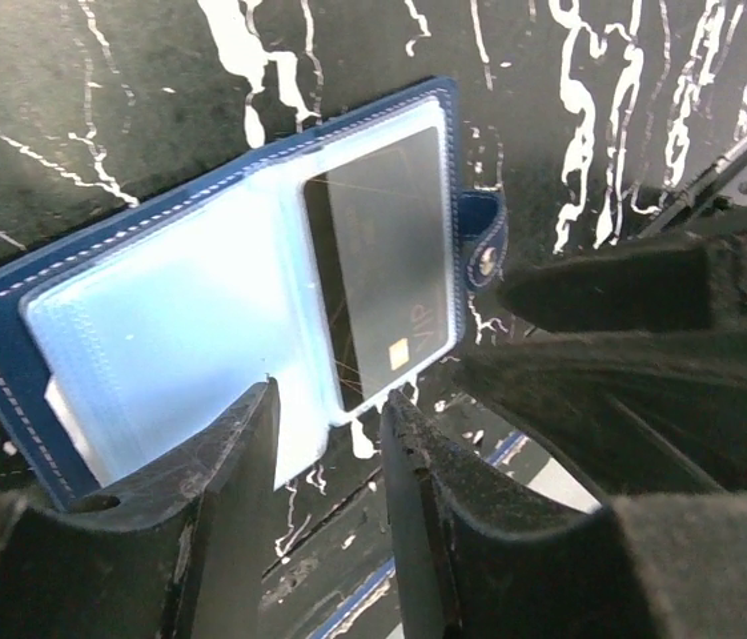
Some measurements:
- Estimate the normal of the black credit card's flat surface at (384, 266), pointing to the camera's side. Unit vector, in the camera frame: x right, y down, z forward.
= x=0.66, y=0.36, z=-0.66
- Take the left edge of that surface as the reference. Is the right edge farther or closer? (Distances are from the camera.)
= farther
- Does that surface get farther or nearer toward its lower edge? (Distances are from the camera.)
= farther
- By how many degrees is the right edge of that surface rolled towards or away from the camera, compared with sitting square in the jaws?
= 38° away from the camera
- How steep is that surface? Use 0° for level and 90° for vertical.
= 2°
